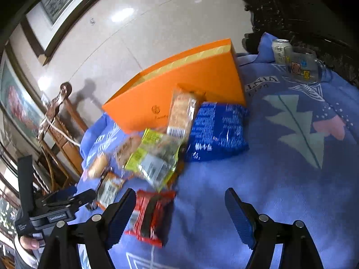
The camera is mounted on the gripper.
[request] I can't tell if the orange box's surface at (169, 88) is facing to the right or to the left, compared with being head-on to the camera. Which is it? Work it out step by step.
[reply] Normal (right, down, forward): x=-0.29, y=0.73, z=-0.62
Result: left
